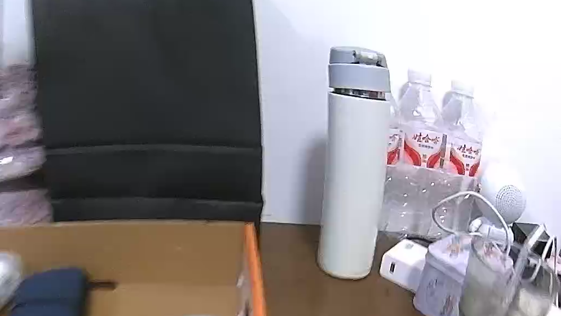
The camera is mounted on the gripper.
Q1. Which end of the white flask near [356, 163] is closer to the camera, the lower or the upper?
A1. Upper.

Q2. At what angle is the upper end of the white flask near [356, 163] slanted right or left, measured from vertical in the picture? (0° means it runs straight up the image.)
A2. Right by 4°.

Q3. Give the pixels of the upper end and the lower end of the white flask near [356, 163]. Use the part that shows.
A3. [358, 47] and [342, 279]

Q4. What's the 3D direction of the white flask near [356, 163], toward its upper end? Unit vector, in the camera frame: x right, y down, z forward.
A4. (0.04, -0.98, -0.22)

